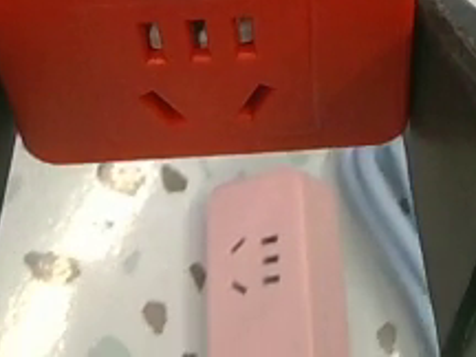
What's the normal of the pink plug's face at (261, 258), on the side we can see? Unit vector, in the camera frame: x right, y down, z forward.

x=-0.63, y=-0.18, z=-0.76

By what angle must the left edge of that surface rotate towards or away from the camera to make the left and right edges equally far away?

turn it towards the camera by 38 degrees

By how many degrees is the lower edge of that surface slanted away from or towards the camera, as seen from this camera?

towards by 8 degrees

